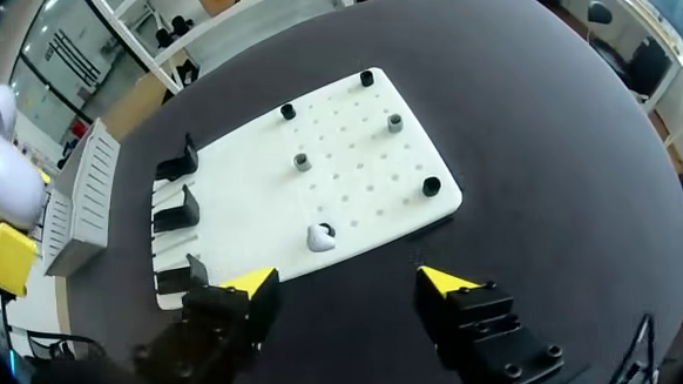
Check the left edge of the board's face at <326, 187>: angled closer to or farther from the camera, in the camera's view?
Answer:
Farther.
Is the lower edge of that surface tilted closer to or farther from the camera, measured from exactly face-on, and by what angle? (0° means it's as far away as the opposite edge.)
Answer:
23° closer.
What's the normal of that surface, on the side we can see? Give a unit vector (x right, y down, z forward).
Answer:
(-0.22, -0.36, -0.91)
